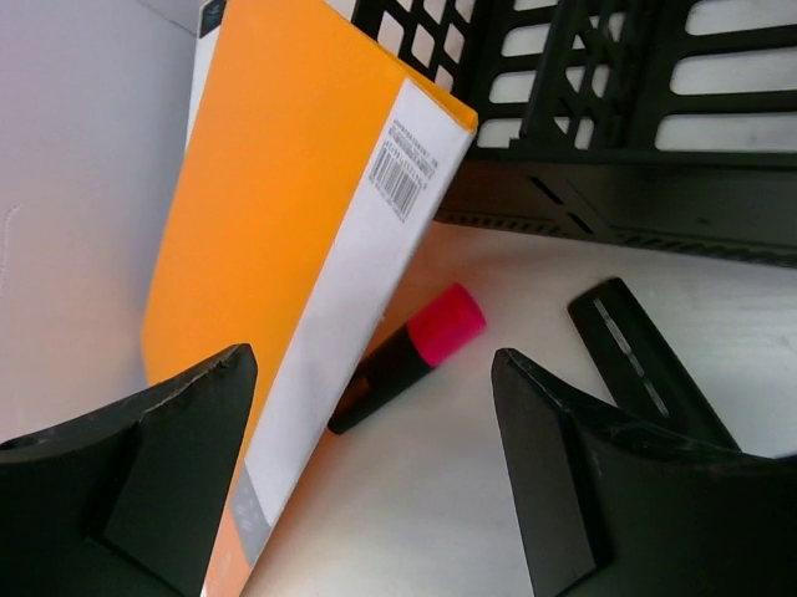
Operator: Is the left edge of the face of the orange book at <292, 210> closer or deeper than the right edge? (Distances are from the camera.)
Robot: Deeper
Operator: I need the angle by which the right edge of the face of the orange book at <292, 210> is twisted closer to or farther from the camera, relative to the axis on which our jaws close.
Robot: Closer by 52 degrees
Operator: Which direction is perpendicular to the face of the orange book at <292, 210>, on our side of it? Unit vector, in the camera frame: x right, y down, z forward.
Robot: [-0.78, -0.02, -0.62]
